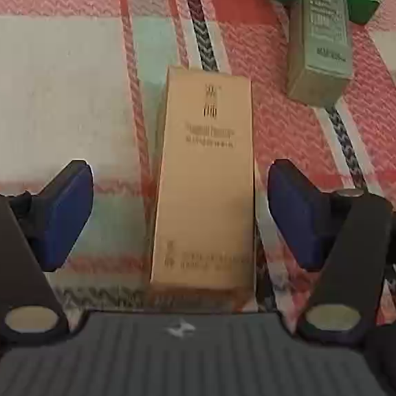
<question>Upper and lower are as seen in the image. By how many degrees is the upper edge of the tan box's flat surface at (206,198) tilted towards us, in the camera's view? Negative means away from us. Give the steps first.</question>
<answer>Normal (right, down, forward): [0.18, -0.42, -0.89]
Result: -25</answer>
